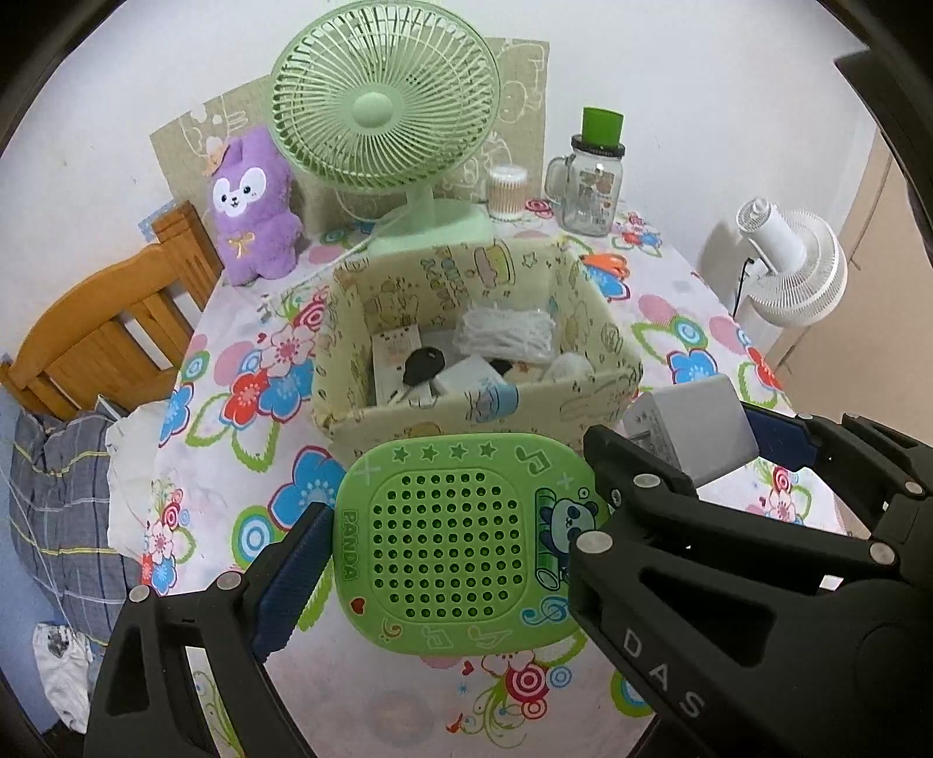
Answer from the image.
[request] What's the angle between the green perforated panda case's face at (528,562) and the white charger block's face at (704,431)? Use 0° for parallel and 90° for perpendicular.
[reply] 2°.
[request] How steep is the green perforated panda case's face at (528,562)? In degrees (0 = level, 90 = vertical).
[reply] 9°.
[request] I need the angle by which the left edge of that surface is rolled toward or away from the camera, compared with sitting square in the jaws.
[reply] Away by 1°.
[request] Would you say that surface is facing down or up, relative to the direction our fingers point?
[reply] Up.
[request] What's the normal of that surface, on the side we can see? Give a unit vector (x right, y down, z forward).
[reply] (-0.02, -0.47, -0.88)
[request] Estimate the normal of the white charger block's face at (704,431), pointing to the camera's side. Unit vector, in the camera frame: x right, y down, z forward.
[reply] (0.01, -0.45, -0.89)
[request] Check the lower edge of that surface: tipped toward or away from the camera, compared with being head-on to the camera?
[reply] Toward.
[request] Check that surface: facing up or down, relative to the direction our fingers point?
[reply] Up.
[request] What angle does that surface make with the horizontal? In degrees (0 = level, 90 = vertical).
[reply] 11°.
